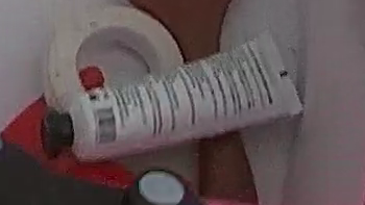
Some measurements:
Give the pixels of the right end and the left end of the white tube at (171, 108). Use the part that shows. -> (294, 66) and (44, 140)
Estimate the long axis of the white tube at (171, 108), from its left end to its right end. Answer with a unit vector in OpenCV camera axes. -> [0.87, -0.20, 0.45]
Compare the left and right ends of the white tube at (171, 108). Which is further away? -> the right end
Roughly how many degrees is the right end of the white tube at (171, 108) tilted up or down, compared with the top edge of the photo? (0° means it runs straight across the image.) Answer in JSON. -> {"direction": "up", "degrees": 16}
